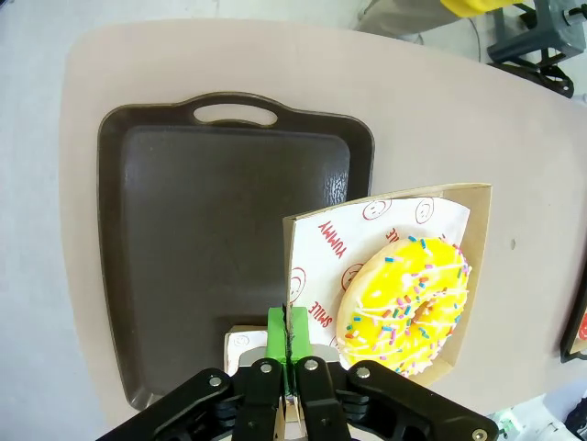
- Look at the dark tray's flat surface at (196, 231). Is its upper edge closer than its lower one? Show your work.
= Normal (right, down, forward): [0.11, 0.20, -0.97]
Result: Yep
